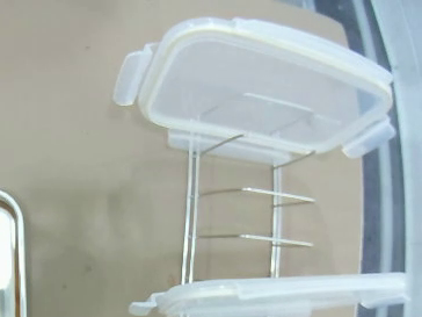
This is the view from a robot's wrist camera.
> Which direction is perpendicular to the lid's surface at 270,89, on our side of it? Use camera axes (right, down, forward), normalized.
(0.01, 0.94, -0.35)
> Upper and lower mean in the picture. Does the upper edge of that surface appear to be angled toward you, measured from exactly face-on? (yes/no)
yes
